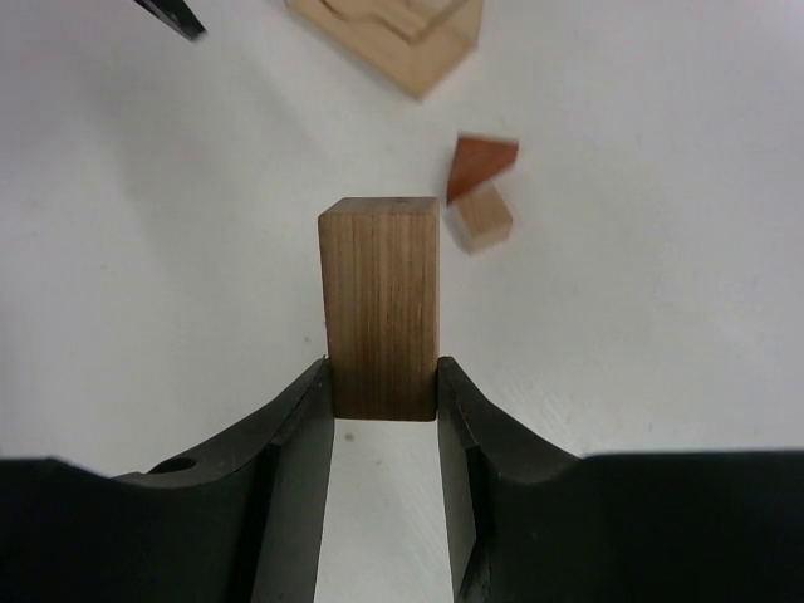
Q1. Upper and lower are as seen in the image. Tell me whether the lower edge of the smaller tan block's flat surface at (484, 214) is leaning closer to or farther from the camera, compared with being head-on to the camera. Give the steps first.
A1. Normal (right, down, forward): [-0.05, -0.25, -0.97]
Result: Closer

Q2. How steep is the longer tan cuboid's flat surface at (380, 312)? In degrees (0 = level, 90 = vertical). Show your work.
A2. Normal (right, down, forward): [-0.05, 0.27, -0.96]
Up: [-0.07, -0.28, -0.96]
Result: 32 degrees

